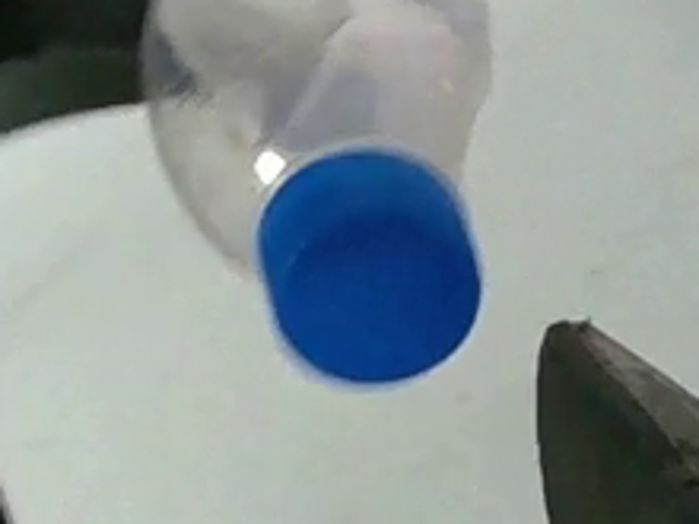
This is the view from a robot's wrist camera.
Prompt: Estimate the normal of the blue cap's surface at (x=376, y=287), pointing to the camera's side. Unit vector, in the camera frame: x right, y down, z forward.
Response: [0.07, 0.33, -0.94]

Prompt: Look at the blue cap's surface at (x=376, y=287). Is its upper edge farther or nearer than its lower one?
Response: Nearer

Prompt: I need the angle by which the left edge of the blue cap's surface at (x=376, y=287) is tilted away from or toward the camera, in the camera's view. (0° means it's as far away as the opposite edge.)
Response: Toward by 6°

